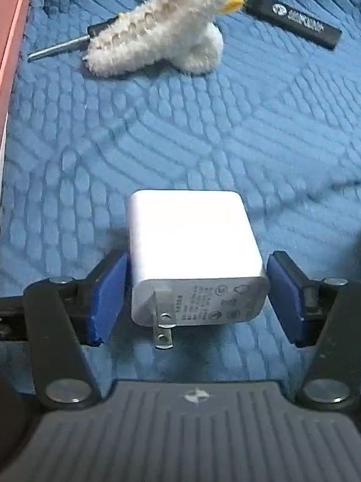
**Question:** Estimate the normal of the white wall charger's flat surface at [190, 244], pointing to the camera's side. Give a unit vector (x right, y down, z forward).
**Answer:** (0.07, -0.67, -0.73)

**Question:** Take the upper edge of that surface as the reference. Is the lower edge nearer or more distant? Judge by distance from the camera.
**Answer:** Nearer

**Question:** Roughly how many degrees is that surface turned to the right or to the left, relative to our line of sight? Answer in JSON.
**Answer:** {"direction": "right", "degrees": 7}

